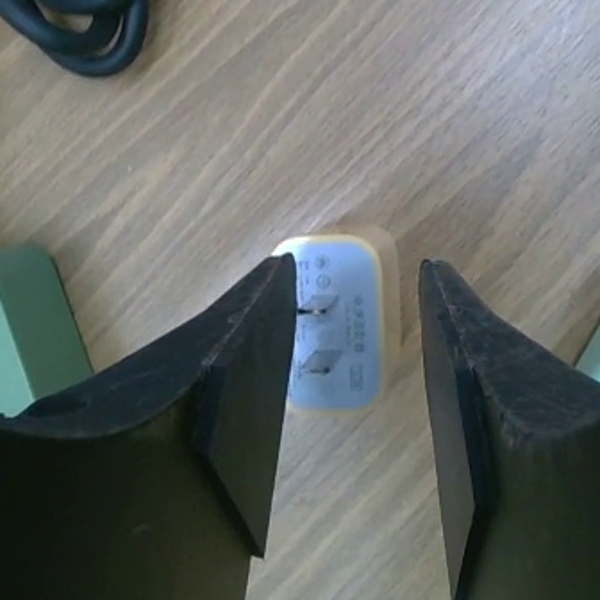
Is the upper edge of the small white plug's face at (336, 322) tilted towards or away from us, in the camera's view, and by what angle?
16° towards
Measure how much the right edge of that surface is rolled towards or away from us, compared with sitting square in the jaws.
2° towards
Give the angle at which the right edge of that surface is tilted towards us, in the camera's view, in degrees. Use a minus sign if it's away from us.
6
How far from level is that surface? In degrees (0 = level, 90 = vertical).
7°
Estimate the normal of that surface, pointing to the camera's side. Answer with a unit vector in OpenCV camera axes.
(-0.15, 0.24, -0.96)
